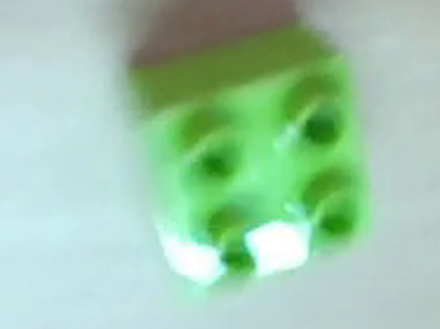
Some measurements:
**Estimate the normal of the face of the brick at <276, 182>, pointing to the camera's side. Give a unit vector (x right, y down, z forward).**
(0.32, 0.28, -0.91)

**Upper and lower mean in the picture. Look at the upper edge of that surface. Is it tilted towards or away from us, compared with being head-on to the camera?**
towards

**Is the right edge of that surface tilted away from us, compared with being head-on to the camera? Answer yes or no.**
yes

